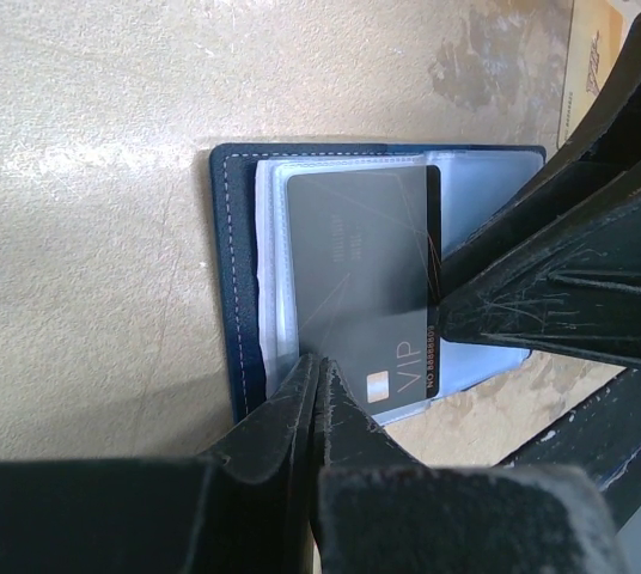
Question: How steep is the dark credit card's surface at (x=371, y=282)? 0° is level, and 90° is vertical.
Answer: 6°

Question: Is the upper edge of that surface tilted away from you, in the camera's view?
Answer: no

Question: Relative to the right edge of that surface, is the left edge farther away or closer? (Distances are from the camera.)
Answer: closer

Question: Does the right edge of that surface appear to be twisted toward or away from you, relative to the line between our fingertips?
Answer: away from me

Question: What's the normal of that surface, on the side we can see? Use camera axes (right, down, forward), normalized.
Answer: x=0.48, y=0.17, z=-0.86

